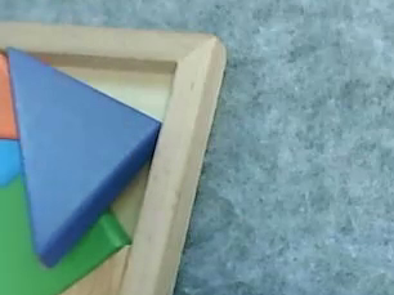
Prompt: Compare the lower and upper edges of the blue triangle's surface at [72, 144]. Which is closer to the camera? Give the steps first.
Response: Normal (right, down, forward): x=-0.18, y=-0.57, z=-0.80
Result: Lower

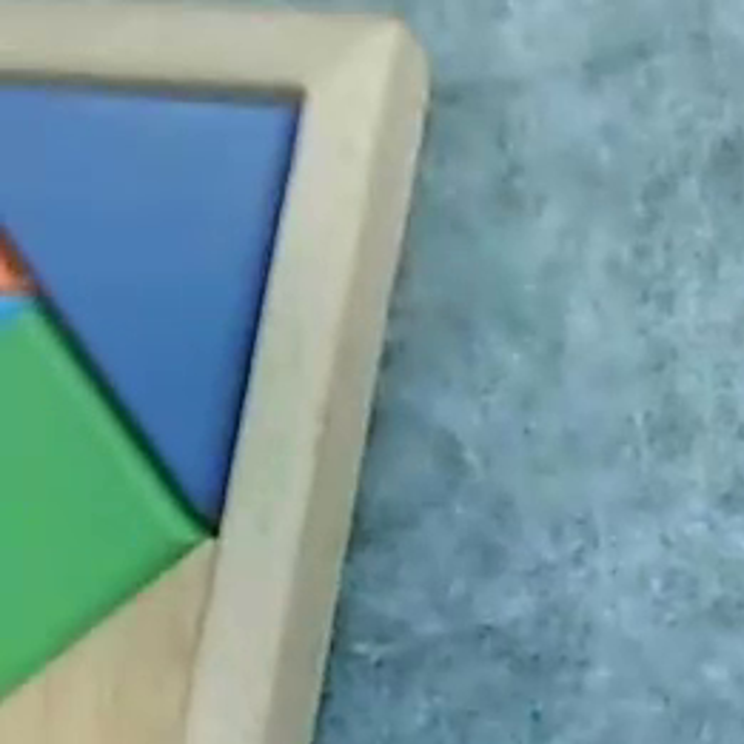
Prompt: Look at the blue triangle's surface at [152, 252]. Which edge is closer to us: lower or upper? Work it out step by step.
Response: Normal (right, down, forward): x=-0.43, y=-0.37, z=-0.83
Result: Lower

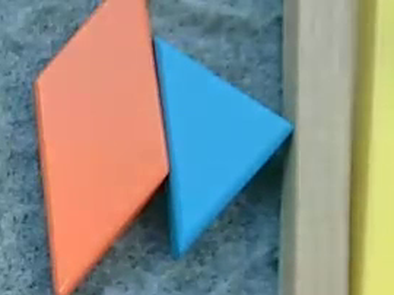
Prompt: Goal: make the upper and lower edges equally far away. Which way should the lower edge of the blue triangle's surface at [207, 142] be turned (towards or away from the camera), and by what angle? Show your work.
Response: Normal (right, down, forward): x=0.20, y=-0.43, z=-0.88
Result: Turn it 26° away from the camera

